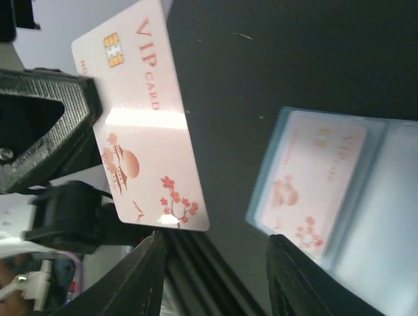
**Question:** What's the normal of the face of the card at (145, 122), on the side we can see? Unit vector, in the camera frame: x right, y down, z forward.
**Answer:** [-0.52, 0.25, -0.82]

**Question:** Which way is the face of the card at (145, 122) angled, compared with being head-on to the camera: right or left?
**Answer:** Left.

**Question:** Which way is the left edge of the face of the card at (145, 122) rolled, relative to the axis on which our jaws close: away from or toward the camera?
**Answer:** Away.

